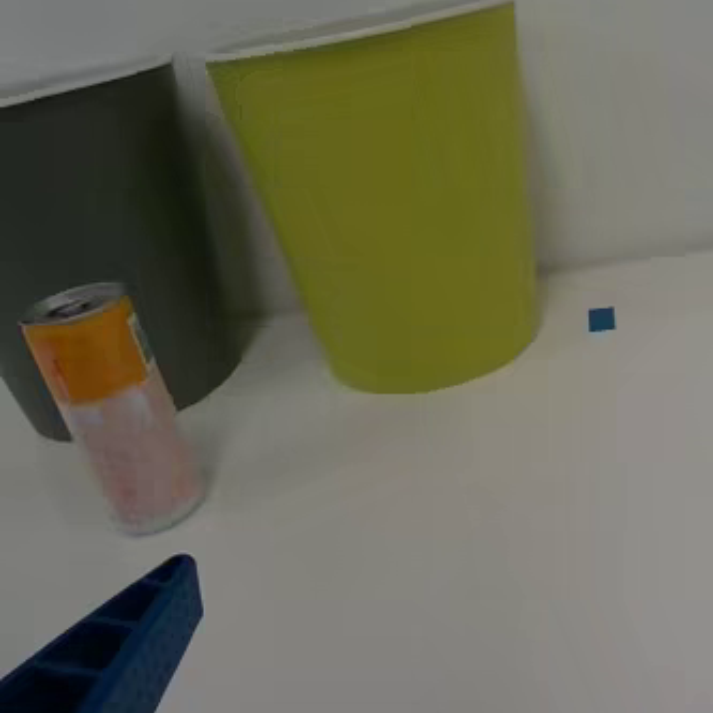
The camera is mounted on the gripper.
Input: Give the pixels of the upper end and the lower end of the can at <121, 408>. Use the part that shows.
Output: <72, 289> and <169, 525>
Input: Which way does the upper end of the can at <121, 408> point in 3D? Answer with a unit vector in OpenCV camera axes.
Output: x=-0.23, y=-0.88, z=-0.42
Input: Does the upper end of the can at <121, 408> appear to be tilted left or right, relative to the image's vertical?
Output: Left
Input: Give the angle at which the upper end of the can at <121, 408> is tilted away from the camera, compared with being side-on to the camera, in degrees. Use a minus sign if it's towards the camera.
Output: -24
